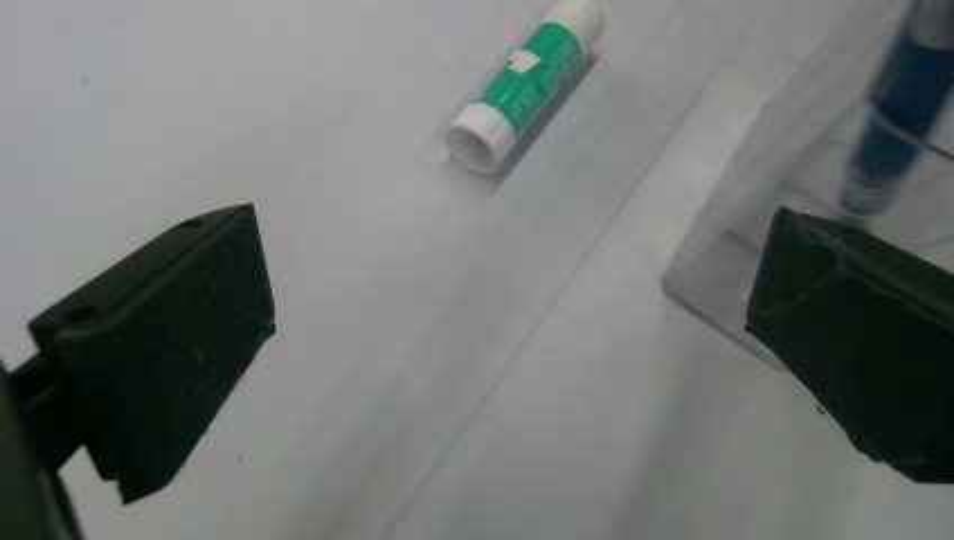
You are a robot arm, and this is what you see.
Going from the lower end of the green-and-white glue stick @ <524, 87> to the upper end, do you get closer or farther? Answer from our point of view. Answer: Farther.
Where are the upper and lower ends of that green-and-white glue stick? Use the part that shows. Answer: <601, 5> and <456, 159>
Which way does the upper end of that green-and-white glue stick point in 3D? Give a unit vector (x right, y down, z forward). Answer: x=0.58, y=-0.72, z=0.37
